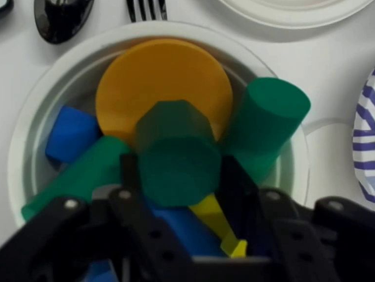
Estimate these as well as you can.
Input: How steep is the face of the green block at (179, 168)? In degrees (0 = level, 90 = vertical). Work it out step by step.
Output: Normal (right, down, forward): (0.13, 0.34, -0.93)
Up: (0.22, 0.07, -0.97)
Result: 16 degrees
